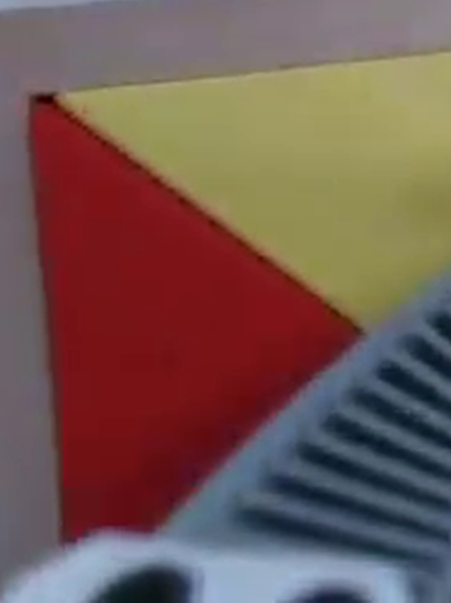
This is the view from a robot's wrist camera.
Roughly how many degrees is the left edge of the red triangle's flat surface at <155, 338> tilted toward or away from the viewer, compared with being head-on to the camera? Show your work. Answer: Normal (right, down, forward): [-0.26, 0.13, -0.96]
Result: away from the viewer by 18°
